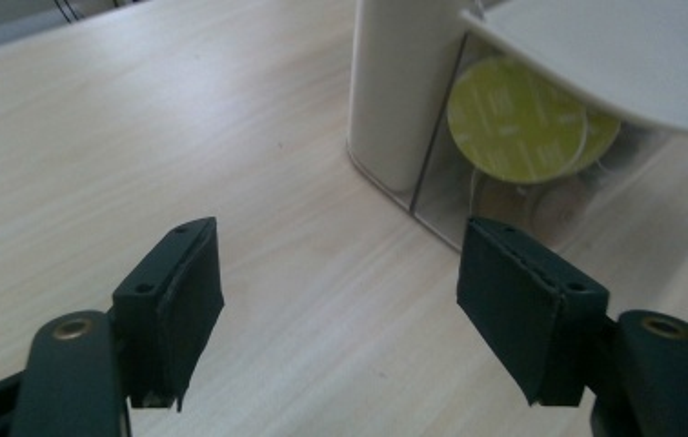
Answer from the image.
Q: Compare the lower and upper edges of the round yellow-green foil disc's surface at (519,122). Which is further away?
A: lower
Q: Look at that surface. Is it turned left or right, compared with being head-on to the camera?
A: left
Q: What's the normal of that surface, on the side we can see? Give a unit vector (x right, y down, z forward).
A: (-0.66, 0.57, -0.50)
